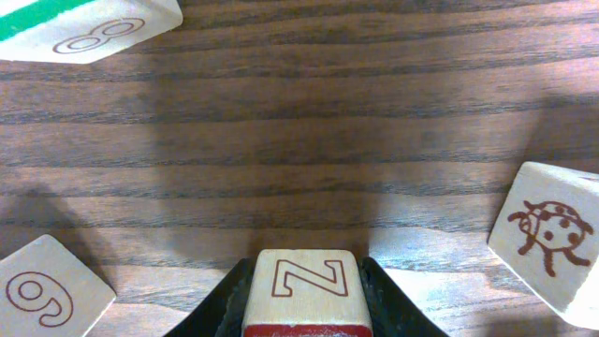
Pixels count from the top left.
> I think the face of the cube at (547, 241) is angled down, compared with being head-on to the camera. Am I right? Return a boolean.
False
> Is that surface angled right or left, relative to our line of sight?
Left
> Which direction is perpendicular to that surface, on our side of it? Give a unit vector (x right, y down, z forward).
[-0.98, -0.18, -0.06]
